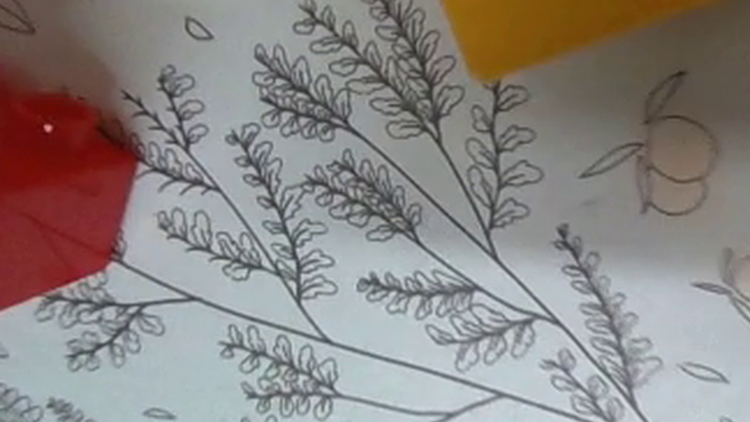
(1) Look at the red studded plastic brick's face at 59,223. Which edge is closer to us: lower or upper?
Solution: upper
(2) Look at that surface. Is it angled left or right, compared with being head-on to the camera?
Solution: right
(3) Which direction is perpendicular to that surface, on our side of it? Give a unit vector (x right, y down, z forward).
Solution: [0.83, 0.45, -0.34]
